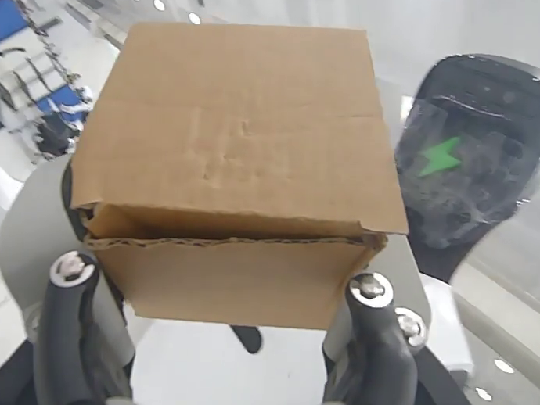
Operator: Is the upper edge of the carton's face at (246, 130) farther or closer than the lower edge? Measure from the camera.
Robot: Farther.
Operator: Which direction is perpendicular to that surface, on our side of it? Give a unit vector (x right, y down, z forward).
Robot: [0.12, -0.59, -0.80]
